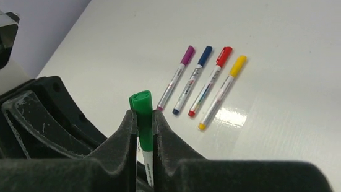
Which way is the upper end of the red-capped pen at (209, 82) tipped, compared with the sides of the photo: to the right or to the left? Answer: Right.
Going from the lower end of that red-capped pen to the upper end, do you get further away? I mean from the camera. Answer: Yes.
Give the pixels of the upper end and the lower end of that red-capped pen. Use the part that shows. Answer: (229, 46) and (190, 117)
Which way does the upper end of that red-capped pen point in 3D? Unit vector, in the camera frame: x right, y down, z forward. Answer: x=0.49, y=-0.84, z=0.24
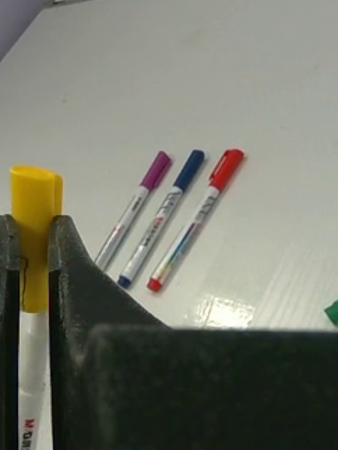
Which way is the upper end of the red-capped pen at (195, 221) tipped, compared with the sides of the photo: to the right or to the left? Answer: Right.
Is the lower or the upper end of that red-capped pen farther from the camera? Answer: The upper end.
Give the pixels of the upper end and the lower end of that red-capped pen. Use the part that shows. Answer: (238, 149) and (152, 291)
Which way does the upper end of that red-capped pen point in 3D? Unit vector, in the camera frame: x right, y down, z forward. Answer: x=0.49, y=-0.80, z=0.33
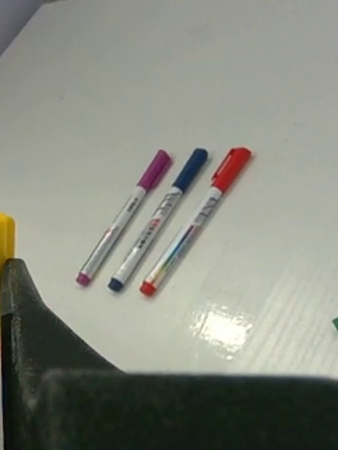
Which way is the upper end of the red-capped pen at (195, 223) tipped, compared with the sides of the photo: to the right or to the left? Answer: Right.
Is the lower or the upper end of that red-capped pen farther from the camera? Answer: The upper end.
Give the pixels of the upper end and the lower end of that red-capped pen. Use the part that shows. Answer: (245, 148) and (146, 295)
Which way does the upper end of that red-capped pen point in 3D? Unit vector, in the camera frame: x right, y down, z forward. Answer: x=0.52, y=-0.78, z=0.35
